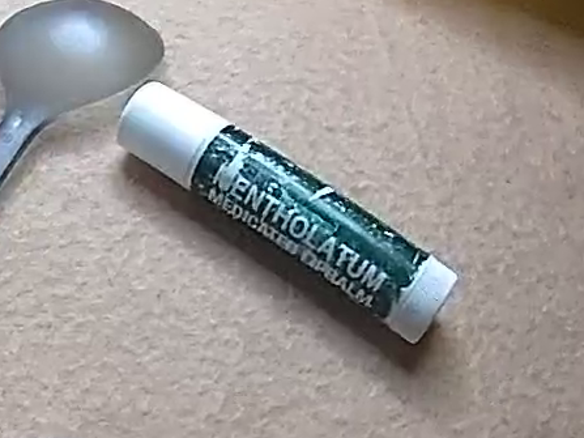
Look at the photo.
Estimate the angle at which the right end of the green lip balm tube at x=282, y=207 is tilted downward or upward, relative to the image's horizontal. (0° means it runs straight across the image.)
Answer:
33° downward
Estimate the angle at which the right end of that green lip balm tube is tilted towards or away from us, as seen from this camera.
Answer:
10° towards us
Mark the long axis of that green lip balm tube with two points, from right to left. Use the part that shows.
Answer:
x=440, y=316 and x=118, y=107
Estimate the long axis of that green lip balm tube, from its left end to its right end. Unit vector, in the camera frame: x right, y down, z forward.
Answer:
x=0.83, y=0.54, z=-0.15
